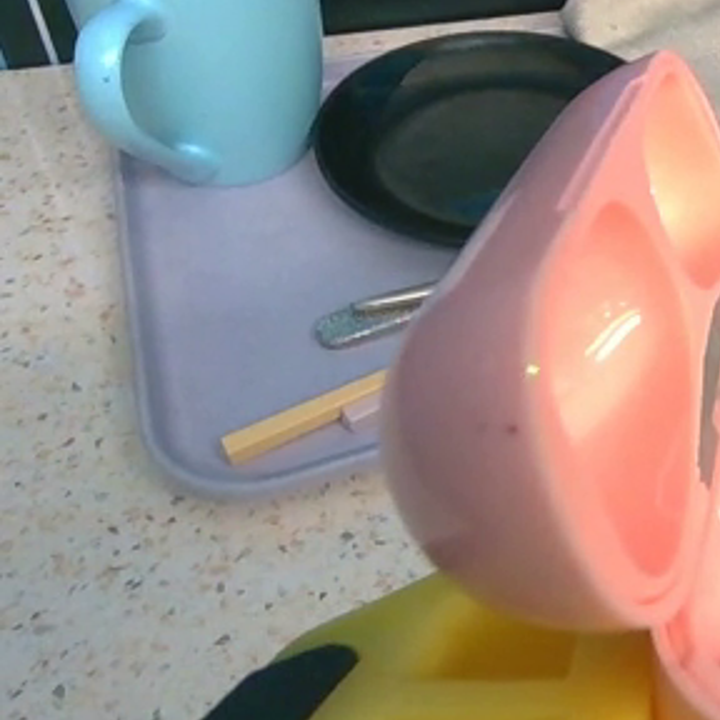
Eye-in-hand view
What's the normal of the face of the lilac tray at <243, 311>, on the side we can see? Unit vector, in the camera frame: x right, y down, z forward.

x=-0.13, y=-0.64, z=-0.75

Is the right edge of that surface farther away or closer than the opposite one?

Closer.

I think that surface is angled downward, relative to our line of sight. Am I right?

No.

